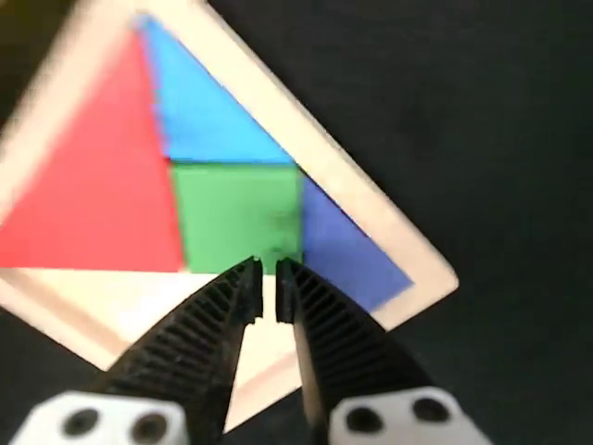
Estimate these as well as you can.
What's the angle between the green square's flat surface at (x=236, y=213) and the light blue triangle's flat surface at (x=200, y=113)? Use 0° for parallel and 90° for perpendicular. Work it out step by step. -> Normal (right, down, forward): [-0.01, 0.52, -0.86]
Other normal: [0.01, 0.49, -0.87]
Result: 2 degrees
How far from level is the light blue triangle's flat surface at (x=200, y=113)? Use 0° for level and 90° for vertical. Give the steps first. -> Normal (right, down, forward): [0.01, 0.49, -0.87]
Up: [-0.01, 0.49, -0.87]
Result: 2 degrees
